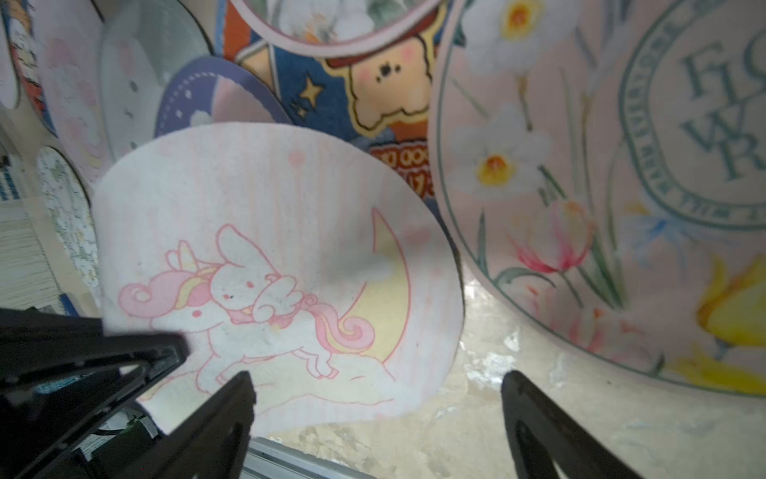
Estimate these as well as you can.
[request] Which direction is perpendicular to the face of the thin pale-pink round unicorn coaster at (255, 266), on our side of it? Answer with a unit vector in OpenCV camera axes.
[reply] x=0.13, y=0.33, z=-0.94
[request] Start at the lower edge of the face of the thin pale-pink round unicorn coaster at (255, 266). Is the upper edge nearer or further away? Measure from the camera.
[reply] Nearer
